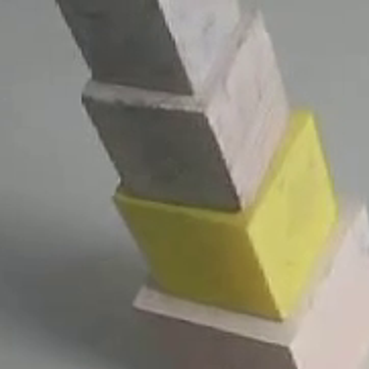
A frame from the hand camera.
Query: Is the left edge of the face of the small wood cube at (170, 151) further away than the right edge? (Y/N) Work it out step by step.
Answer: Normal (right, down, forward): x=-0.42, y=0.72, z=-0.55
Result: Y
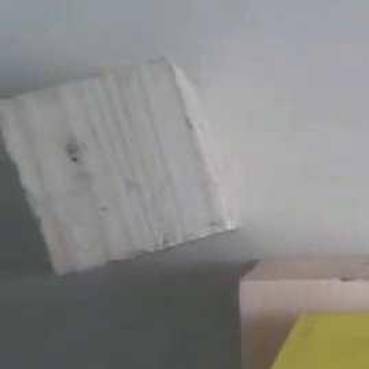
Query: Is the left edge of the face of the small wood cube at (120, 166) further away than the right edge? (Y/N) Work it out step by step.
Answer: Normal (right, down, forward): x=-0.18, y=-0.04, z=-0.98
Result: Y
